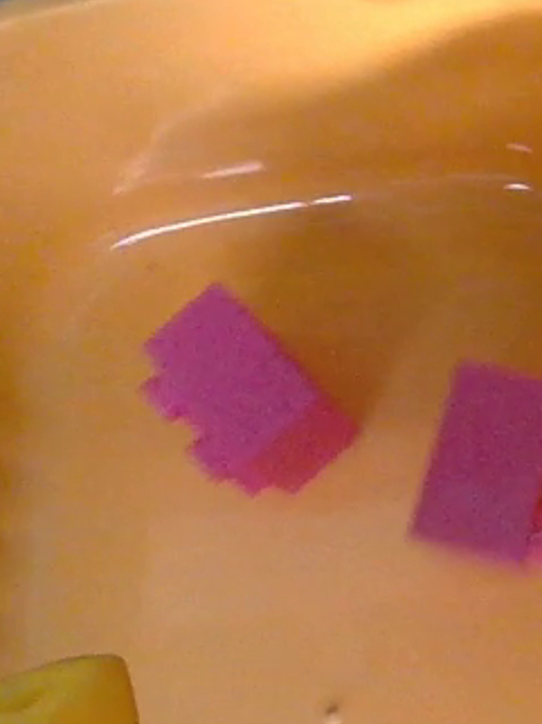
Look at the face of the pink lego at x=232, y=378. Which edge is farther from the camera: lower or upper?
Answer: Upper
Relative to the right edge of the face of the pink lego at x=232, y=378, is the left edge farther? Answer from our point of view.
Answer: Yes
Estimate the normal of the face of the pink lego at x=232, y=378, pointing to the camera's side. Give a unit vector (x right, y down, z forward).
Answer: x=-0.32, y=-0.30, z=-0.90
